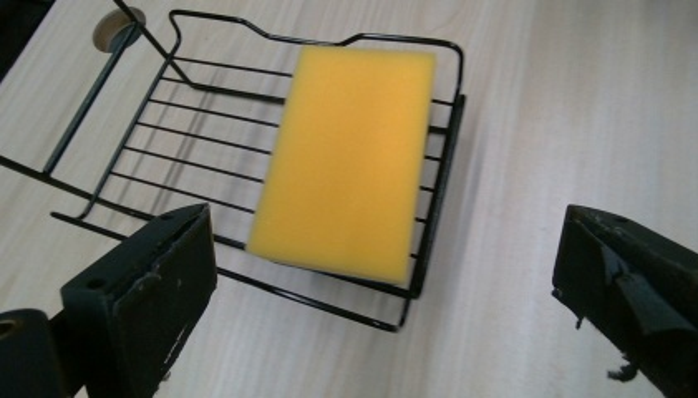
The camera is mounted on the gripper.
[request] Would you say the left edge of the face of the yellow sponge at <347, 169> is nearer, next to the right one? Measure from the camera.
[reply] No
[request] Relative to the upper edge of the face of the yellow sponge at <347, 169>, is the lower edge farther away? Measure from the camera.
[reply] No
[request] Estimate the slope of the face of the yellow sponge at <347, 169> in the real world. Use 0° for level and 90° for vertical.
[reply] 2°
